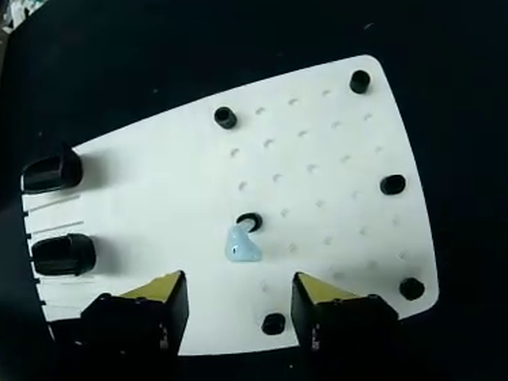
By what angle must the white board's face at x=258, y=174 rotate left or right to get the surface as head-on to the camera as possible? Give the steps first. Normal (right, down, forward): x=-0.18, y=-0.05, z=-0.98
Result: Turn it 9° right
